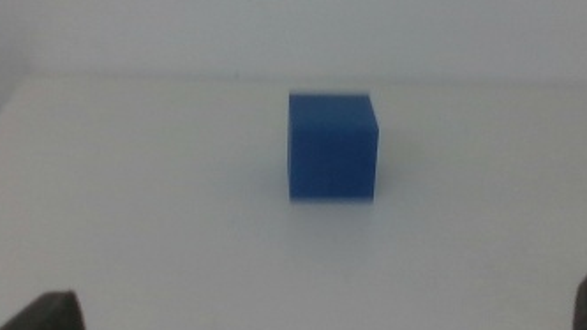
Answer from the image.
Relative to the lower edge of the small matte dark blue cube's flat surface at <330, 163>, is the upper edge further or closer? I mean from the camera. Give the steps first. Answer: Normal (right, down, forward): [0.02, 0.56, -0.83]
Result: closer
